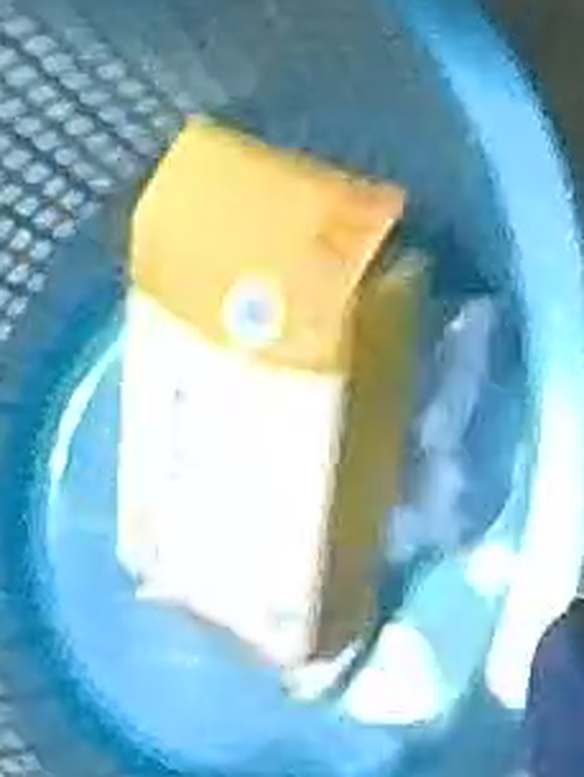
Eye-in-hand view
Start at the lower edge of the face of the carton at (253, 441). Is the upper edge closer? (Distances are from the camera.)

Yep

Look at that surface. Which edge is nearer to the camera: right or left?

Right

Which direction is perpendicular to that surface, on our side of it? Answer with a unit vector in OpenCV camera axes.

(-0.50, 0.27, -0.82)

